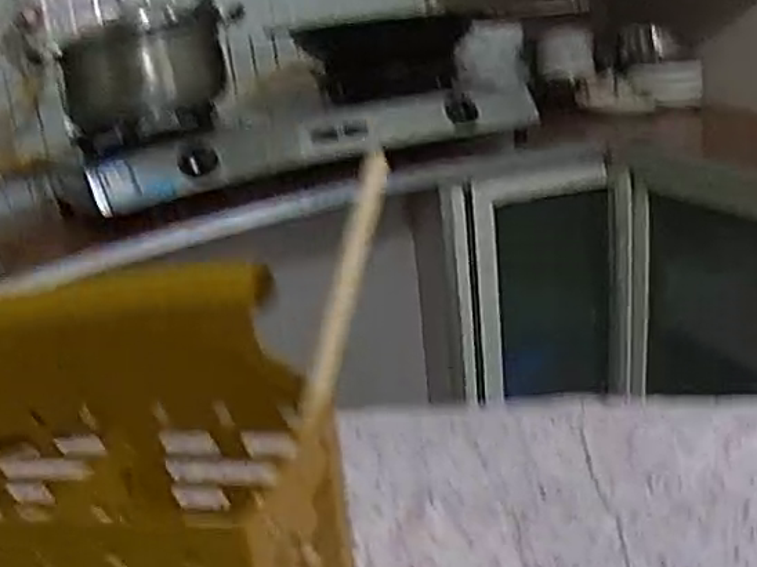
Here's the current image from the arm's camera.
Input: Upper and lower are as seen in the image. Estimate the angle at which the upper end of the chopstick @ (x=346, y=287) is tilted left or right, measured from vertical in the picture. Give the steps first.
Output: Ends: upper (x=383, y=150); lower (x=311, y=426)
Result: right by 15 degrees
